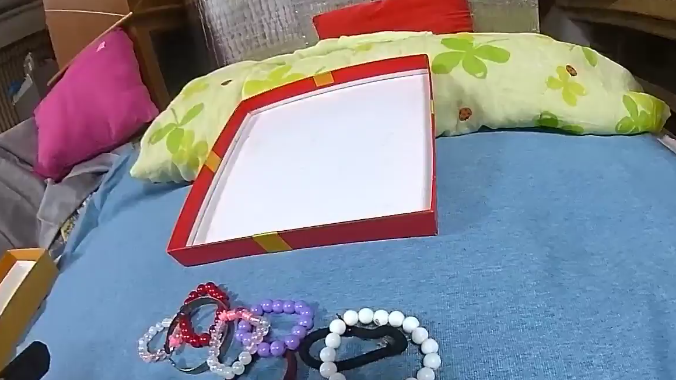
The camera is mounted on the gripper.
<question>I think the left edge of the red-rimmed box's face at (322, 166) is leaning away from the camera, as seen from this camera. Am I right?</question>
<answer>yes</answer>
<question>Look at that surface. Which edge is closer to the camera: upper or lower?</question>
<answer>lower</answer>
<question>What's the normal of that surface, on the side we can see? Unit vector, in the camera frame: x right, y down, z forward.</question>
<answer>[-0.33, -0.66, -0.68]</answer>
